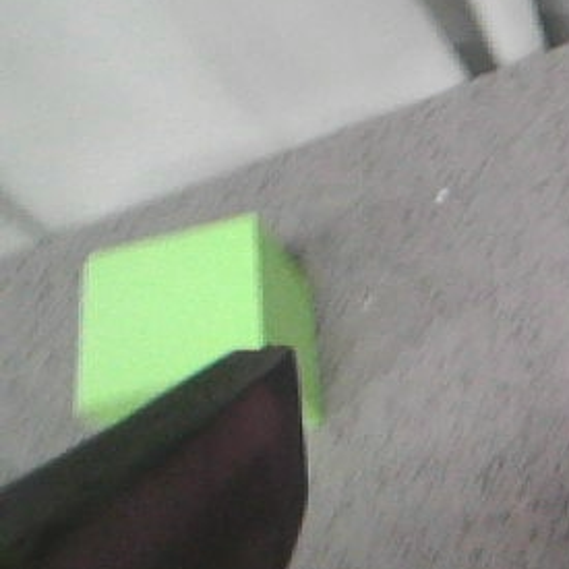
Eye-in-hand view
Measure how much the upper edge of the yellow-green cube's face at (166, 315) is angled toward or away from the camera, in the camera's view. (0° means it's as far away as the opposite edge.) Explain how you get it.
Normal (right, down, forward): [-0.31, -0.49, -0.81]
Result: 31° away

